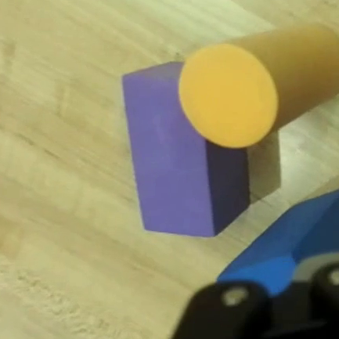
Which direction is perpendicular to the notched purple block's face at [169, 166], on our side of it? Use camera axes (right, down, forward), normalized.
x=-0.55, y=0.33, z=-0.77
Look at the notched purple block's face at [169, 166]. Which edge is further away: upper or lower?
lower
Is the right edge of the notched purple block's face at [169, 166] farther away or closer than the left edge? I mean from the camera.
closer
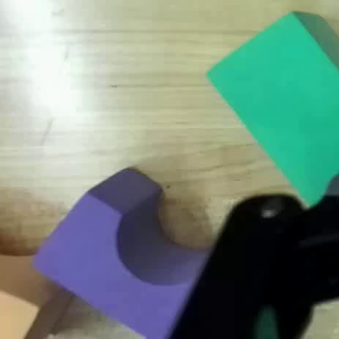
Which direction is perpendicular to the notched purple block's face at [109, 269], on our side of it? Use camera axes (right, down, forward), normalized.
x=-0.34, y=0.22, z=-0.91
